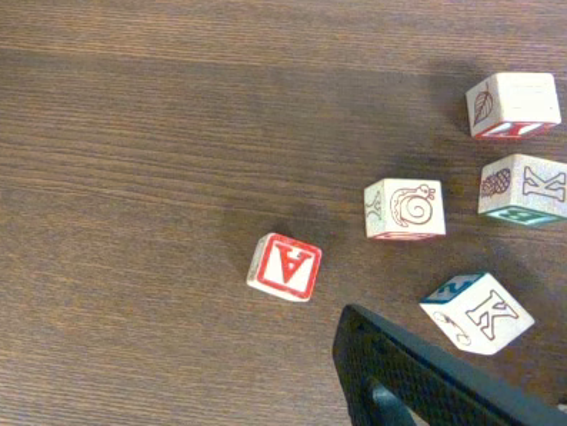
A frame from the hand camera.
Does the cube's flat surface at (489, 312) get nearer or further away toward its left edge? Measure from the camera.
Nearer.
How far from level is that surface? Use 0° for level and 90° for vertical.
3 degrees.
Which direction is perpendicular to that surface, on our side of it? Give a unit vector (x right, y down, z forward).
[0.20, -0.17, -0.97]
